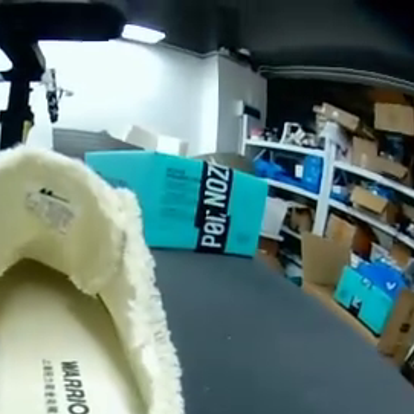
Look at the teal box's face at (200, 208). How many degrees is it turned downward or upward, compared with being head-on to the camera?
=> down by 13 deg
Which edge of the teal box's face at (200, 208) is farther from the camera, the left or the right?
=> right
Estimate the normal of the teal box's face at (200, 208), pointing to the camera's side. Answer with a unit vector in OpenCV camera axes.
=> x=0.56, y=0.18, z=-0.81
